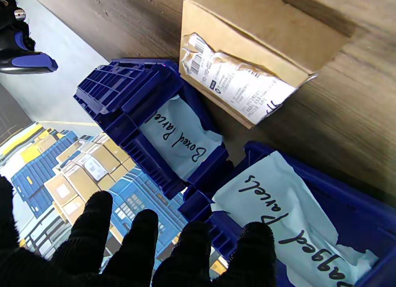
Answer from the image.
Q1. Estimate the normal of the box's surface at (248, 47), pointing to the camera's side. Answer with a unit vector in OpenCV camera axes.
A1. x=-0.67, y=0.69, z=-0.28

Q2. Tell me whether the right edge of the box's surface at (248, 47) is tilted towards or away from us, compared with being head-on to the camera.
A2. towards us

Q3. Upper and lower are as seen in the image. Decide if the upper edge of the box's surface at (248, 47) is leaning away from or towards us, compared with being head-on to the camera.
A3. towards us

